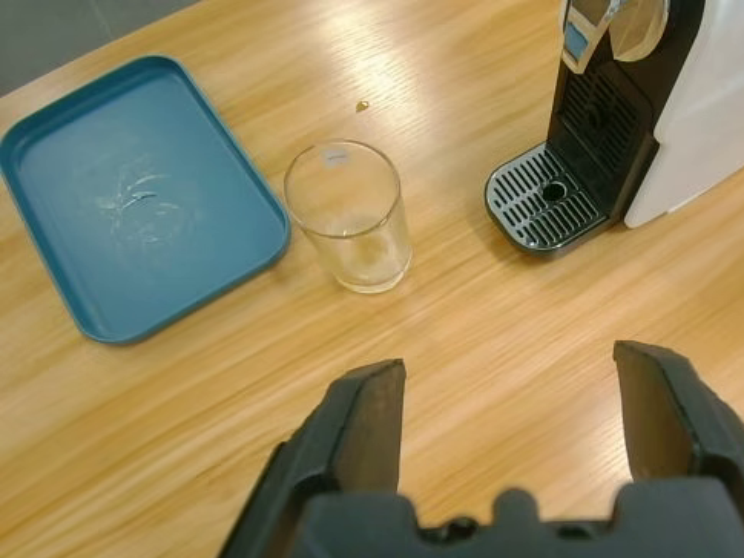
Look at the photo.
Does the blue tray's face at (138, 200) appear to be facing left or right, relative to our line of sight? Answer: Left
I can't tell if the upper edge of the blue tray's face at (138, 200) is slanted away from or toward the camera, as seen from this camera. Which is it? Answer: Away
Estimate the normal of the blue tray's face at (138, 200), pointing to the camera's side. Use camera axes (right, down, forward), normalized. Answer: (-0.19, -0.46, -0.87)
